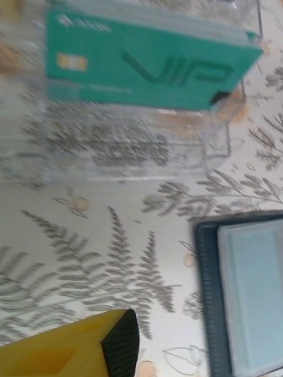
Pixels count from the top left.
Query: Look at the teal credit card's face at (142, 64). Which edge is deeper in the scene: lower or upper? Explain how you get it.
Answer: Normal (right, down, forward): (0.15, 0.90, -0.40)
Result: Lower
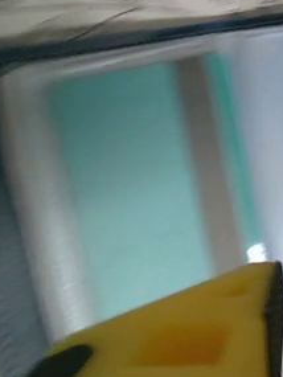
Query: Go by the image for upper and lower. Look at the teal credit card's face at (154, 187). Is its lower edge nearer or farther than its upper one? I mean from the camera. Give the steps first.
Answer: Normal (right, down, forward): (0.37, 0.17, -0.91)
Result: Farther
